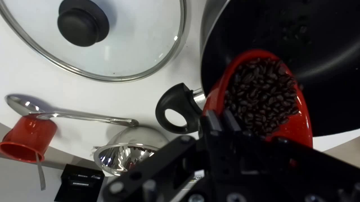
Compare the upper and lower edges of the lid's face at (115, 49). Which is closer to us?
The upper edge.
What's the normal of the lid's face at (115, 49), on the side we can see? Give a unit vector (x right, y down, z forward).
x=-0.06, y=0.76, z=-0.64
